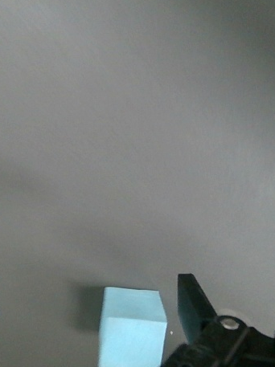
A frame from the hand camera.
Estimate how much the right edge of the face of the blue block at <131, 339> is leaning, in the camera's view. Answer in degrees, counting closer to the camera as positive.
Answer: -5
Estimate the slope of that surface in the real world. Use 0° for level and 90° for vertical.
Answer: 3°.
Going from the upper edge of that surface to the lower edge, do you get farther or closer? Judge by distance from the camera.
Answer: Farther.
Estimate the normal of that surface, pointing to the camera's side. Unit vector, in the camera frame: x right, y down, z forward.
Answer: x=0.10, y=0.12, z=-0.99
